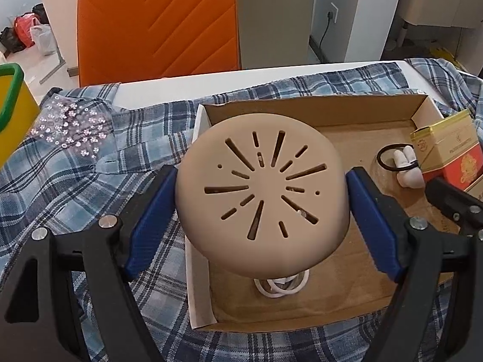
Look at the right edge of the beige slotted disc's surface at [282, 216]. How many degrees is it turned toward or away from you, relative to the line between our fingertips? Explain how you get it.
Normal (right, down, forward): [-0.01, -0.44, -0.90]
Line between the fingertips: [1.00, 0.01, -0.06]
Result: away by 2°
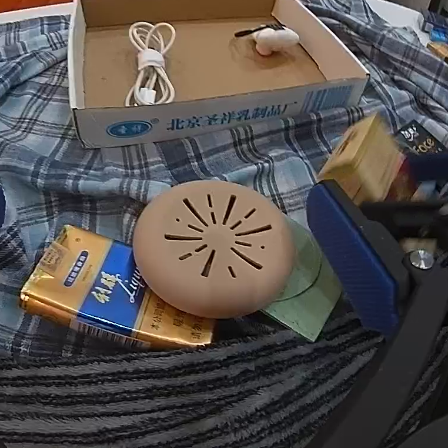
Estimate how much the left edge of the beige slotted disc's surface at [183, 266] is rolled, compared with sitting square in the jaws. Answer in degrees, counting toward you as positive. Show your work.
Normal (right, down, forward): [0.22, -0.62, -0.75]
Line between the fingertips: [0.98, -0.04, 0.20]
Result: 5
